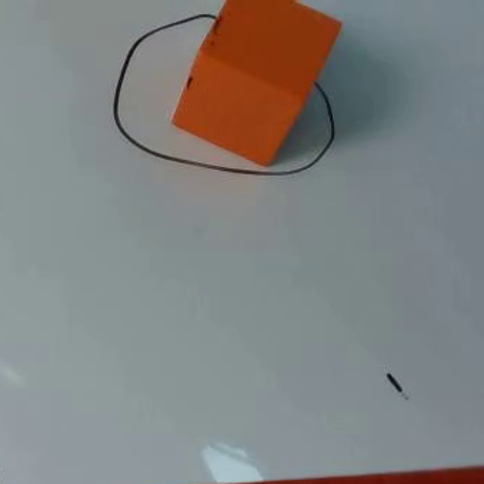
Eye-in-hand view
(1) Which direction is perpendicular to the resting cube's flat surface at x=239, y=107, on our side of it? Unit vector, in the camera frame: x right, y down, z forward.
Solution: [-0.31, 0.78, -0.54]
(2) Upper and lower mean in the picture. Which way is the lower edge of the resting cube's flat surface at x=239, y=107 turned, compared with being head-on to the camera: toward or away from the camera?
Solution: away from the camera
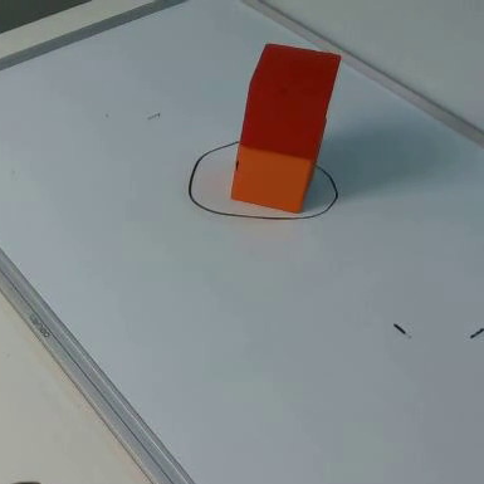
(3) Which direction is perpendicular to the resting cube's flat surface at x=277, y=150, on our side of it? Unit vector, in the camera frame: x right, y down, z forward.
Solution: [-0.23, 0.65, -0.73]
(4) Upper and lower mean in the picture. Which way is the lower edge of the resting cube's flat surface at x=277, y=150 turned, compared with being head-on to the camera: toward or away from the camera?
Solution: away from the camera
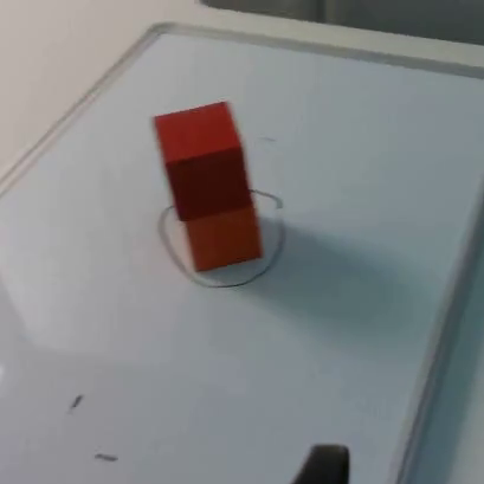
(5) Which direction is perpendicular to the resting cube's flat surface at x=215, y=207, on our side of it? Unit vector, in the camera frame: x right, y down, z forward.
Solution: [0.16, 0.66, -0.73]
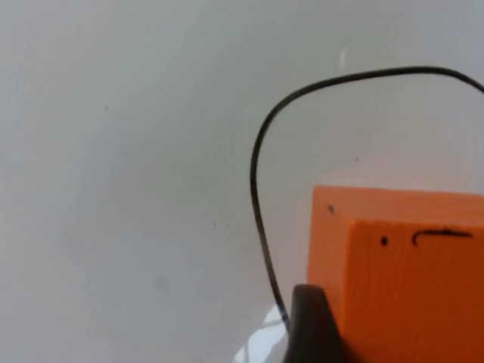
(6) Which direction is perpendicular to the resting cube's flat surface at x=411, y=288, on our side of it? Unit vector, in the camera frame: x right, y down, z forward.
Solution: [-0.06, 0.05, -1.00]
